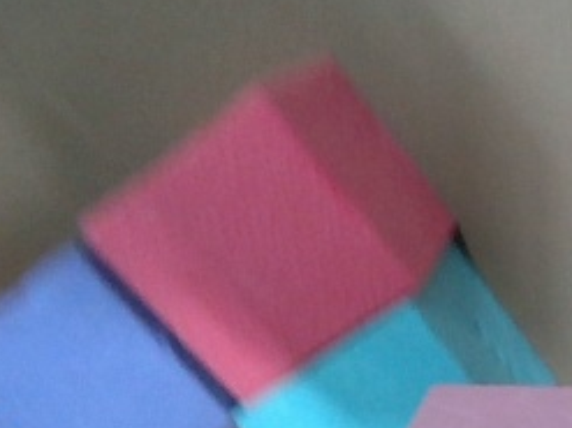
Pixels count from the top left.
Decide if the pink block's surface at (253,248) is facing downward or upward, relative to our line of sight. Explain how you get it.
Normal (right, down, forward): (-0.33, 0.25, -0.91)
Result: down
